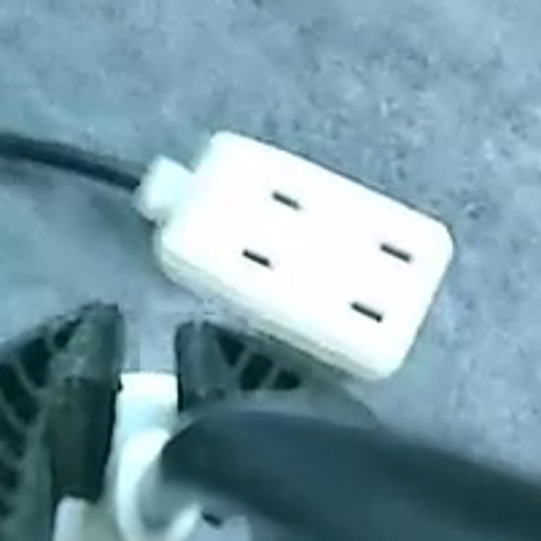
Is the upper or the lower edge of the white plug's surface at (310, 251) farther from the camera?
Upper.

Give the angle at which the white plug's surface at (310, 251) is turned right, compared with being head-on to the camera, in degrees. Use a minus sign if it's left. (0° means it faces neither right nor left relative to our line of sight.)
4

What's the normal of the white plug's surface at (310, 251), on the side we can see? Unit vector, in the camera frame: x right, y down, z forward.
[0.04, -0.21, -0.98]

